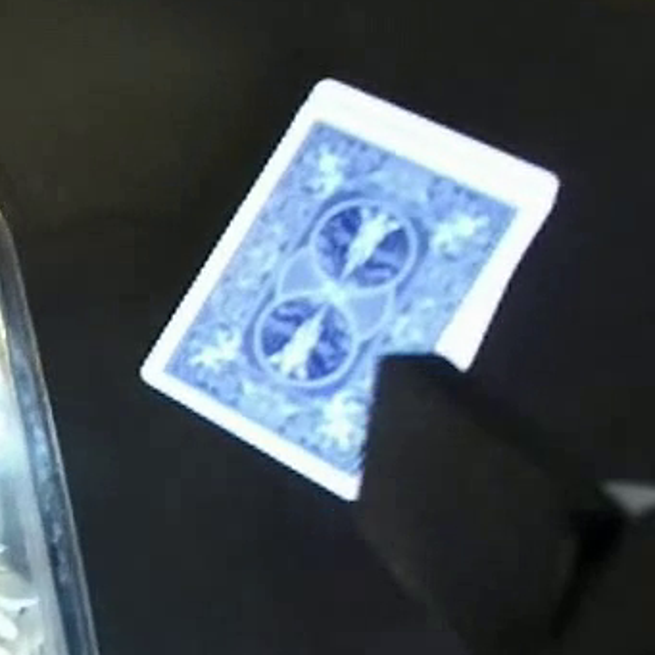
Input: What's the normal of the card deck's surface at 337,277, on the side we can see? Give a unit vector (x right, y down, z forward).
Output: [-0.06, -0.18, -0.98]
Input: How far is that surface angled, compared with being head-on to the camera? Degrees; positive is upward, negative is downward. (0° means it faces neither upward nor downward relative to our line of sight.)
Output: 12
